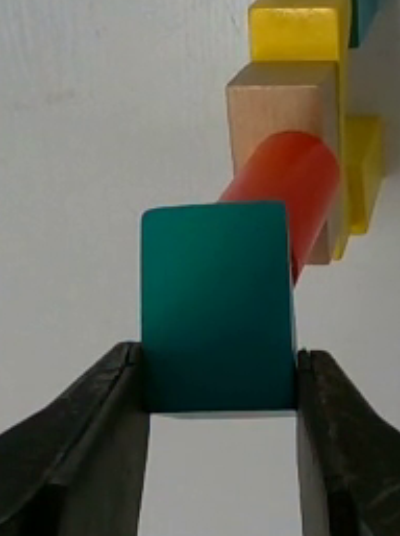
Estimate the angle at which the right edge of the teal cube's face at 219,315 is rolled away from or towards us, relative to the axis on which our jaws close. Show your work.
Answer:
Normal (right, down, forward): [-0.18, -0.10, -0.98]
Line between the fingertips: [1.00, 0.00, -0.07]
Result: 6° towards
